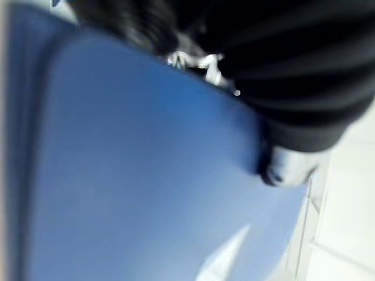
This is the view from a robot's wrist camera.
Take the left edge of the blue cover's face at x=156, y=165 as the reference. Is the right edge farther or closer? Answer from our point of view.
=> Farther.
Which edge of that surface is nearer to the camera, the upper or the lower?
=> Upper.
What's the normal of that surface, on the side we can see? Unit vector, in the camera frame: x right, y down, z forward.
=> [0.50, 0.27, -0.82]
